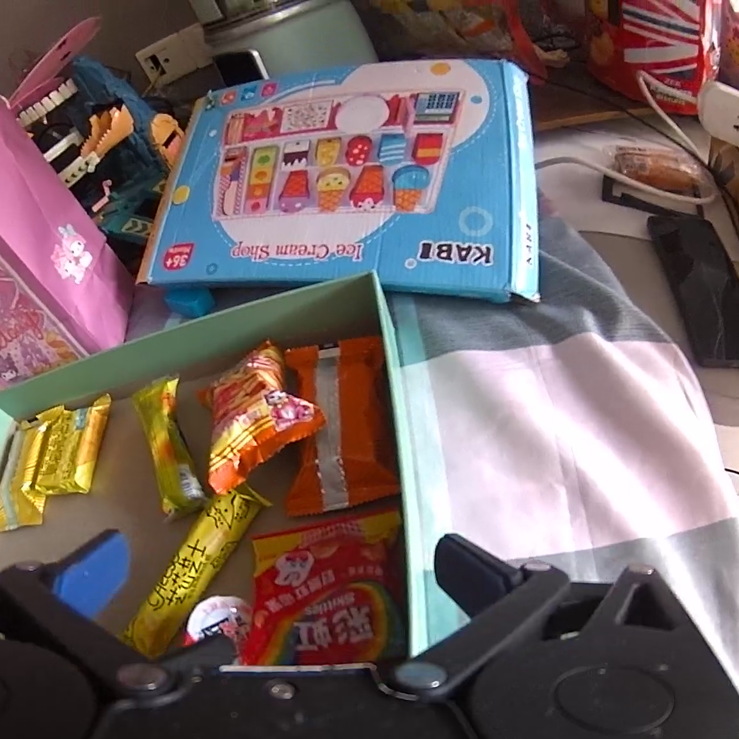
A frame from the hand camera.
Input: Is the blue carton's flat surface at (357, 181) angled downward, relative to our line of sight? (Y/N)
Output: N
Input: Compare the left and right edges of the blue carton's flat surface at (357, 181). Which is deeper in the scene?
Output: Left.
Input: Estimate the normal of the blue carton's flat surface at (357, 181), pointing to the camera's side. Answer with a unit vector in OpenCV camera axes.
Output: (-0.25, -0.21, -0.94)
